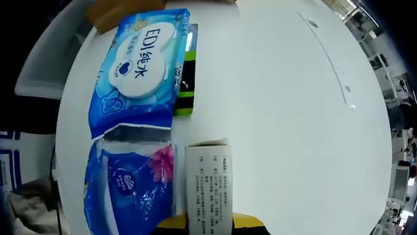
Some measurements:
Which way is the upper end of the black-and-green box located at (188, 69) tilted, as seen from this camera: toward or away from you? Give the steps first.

Ends: upper (195, 23); lower (184, 116)
Axis, lower to upper (right, down, forward): (0.02, -0.96, 0.29)
Result: Away.

